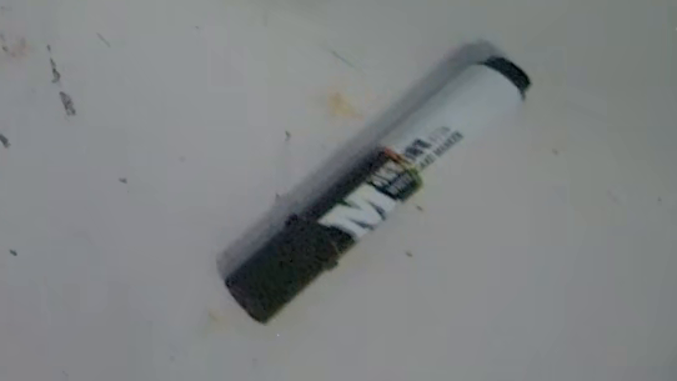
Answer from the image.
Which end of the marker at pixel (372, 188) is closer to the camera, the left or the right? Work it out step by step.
Ends: right (512, 62); left (241, 305)
Axis, left to right (right, down, forward): (0.60, -0.62, 0.51)
Result: left
